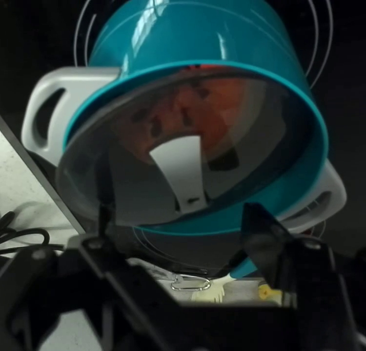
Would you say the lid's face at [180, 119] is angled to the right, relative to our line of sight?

yes

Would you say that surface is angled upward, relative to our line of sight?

no

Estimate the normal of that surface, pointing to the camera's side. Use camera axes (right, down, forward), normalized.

(0.19, 0.78, -0.60)

